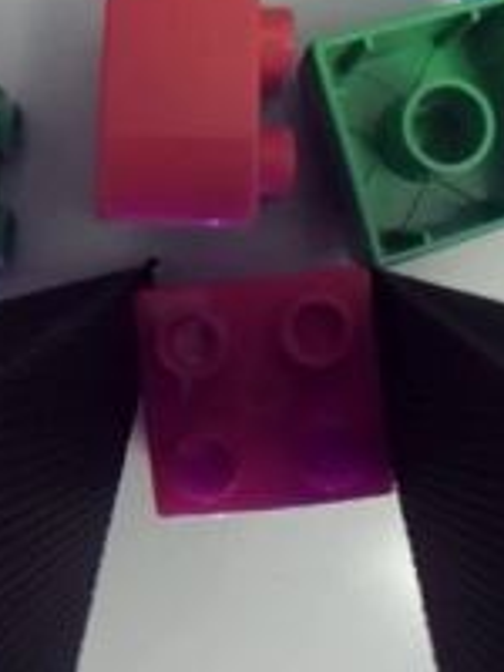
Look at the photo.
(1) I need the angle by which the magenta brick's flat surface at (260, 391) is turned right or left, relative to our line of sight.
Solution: Left by 1 degree
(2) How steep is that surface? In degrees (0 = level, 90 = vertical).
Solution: 5 degrees
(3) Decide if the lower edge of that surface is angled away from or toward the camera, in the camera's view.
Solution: Away
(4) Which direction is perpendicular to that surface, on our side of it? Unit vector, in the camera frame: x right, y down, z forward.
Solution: [-0.02, 0.11, -0.99]
